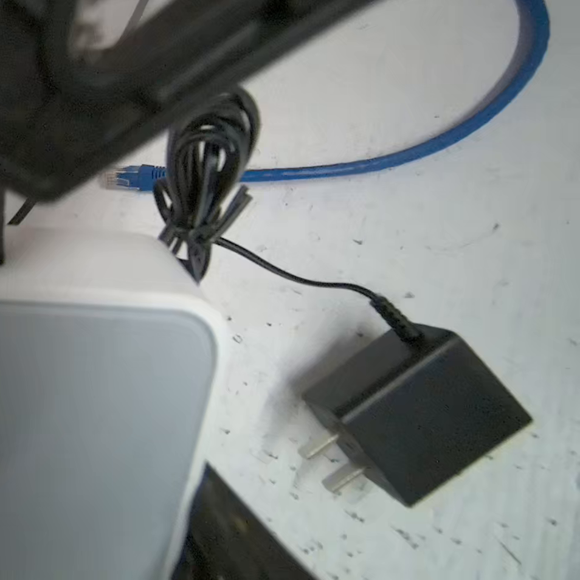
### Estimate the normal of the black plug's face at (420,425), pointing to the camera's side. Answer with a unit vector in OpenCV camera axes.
[0.39, 0.06, -0.92]

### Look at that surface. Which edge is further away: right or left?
The right edge.

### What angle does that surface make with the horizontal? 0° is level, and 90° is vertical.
27 degrees.

